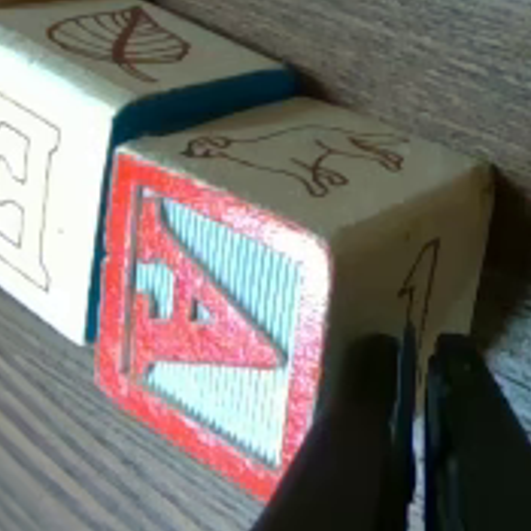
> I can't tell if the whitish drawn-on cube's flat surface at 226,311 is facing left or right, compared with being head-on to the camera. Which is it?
left
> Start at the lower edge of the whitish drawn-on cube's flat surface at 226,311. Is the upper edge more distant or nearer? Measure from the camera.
nearer
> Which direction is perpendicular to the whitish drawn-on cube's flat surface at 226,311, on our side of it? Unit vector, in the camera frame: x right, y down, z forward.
x=-0.68, y=0.25, z=-0.69
